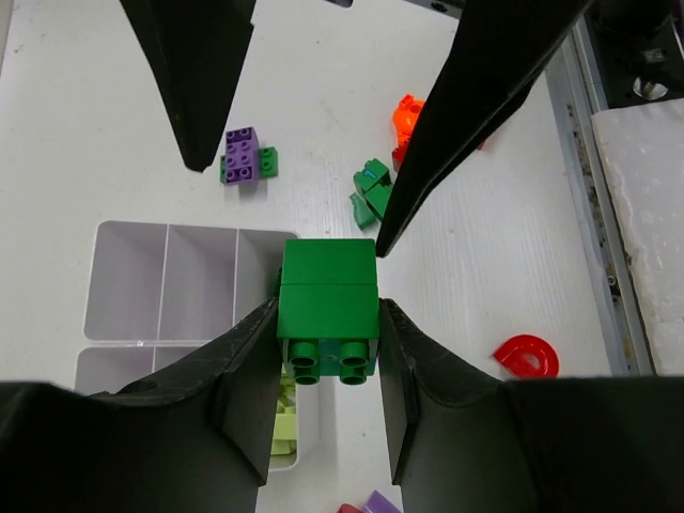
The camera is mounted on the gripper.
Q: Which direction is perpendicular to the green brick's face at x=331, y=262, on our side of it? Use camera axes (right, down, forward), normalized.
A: [0.01, -0.60, -0.80]
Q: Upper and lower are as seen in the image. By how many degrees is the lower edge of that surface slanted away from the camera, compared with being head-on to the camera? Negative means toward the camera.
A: -36
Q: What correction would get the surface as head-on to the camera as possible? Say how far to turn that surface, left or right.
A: Turn it 1° right.
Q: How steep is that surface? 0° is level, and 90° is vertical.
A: 23°.
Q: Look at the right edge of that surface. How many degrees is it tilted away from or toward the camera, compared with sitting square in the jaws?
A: 1° away from the camera.
